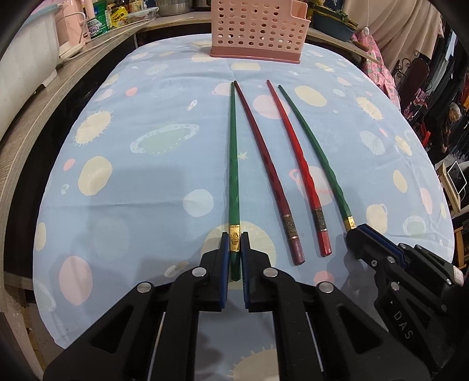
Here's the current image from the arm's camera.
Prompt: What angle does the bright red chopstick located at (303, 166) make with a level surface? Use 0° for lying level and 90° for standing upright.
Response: 0 deg

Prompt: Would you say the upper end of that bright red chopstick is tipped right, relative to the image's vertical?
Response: No

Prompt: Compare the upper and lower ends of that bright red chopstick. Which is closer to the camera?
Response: Lower

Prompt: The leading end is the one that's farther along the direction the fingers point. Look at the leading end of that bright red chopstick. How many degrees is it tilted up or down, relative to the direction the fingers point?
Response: 48 deg up

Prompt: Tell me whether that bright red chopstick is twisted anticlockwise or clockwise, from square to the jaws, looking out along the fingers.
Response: Anticlockwise

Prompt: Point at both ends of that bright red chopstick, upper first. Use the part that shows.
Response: (267, 81) and (327, 256)

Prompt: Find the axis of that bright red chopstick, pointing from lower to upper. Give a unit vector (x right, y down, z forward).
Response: [-0.10, -0.89, 0.44]

